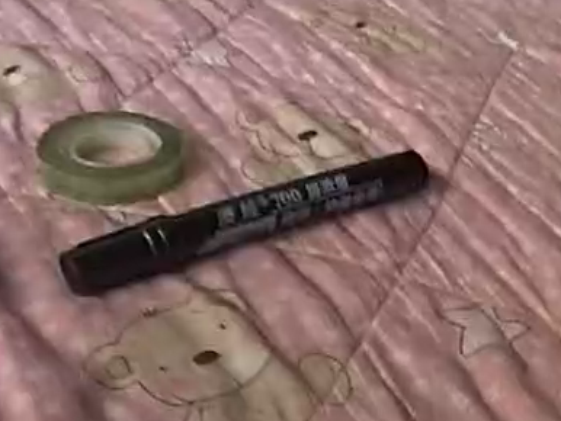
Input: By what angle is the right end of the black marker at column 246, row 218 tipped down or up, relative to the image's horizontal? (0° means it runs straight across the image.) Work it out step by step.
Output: Ends: right column 428, row 167; left column 64, row 279
Result: up by 17 degrees
